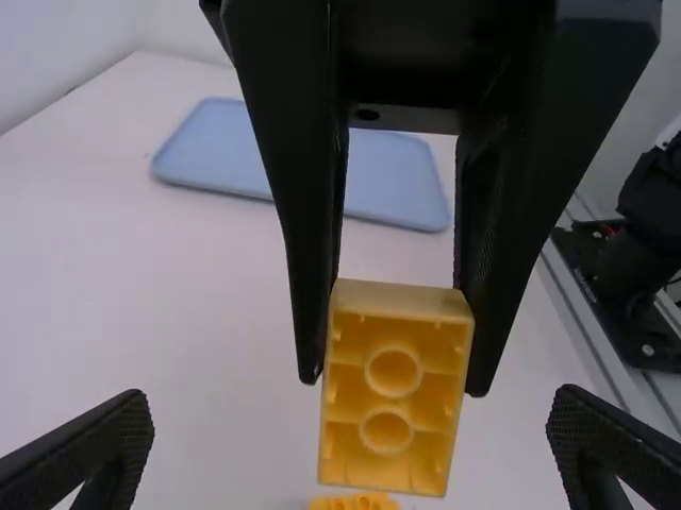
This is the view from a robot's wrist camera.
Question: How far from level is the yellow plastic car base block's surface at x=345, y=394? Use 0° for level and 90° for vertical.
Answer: 66°

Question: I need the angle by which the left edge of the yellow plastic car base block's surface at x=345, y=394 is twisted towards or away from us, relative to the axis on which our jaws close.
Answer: away by 2°

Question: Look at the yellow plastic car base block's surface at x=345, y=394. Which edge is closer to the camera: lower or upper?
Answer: upper

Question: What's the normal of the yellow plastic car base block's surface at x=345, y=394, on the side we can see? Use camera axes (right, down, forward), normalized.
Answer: (-0.06, 0.25, -0.97)

